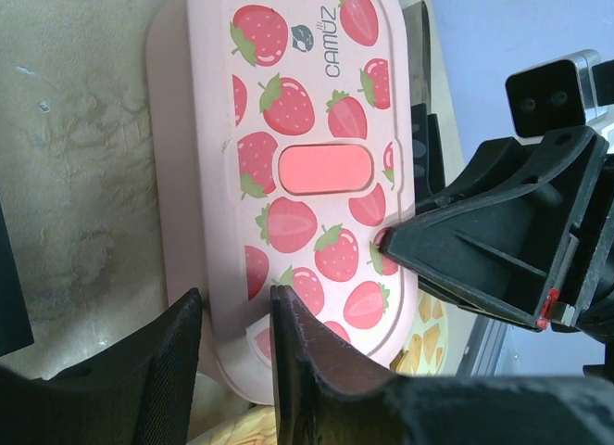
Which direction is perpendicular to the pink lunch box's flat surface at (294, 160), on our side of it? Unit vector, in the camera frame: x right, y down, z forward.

x=0.56, y=-0.01, z=-0.83

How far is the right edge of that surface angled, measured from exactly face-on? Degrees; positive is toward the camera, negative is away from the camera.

-33

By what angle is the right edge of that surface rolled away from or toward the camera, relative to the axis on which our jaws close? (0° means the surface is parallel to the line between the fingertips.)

27 degrees away

